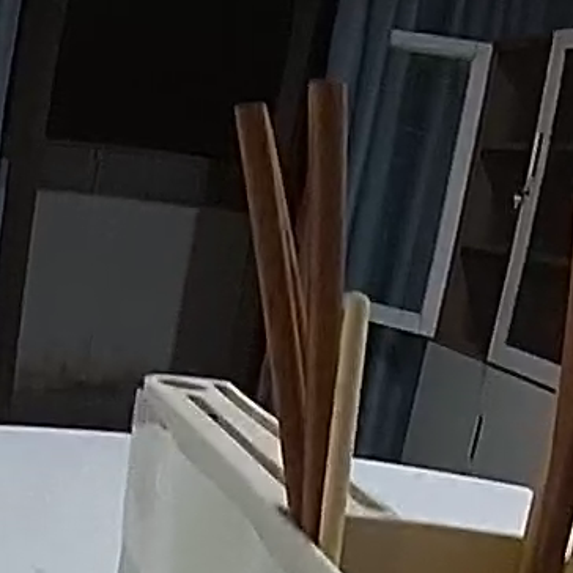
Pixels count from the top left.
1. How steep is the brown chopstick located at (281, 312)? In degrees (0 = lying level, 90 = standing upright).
70°
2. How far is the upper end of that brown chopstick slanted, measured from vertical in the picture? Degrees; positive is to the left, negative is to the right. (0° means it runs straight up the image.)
7
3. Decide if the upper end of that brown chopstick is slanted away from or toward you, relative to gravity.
away
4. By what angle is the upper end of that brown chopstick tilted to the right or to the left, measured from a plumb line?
left by 16°
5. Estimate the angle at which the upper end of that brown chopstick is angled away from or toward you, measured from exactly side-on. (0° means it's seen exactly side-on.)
away by 8°
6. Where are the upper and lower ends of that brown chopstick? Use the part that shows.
(254, 101) and (303, 526)
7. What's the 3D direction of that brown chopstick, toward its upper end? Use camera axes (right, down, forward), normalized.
[-0.10, -0.98, 0.16]
